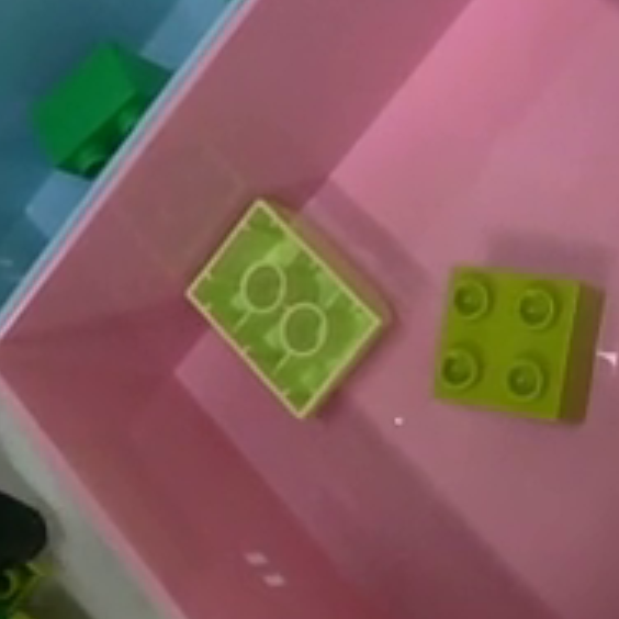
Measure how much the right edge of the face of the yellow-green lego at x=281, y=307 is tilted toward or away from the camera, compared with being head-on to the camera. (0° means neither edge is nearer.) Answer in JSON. {"direction": "toward", "degrees": 27}
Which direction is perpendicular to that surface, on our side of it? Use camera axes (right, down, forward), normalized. x=-0.43, y=-0.09, z=-0.90
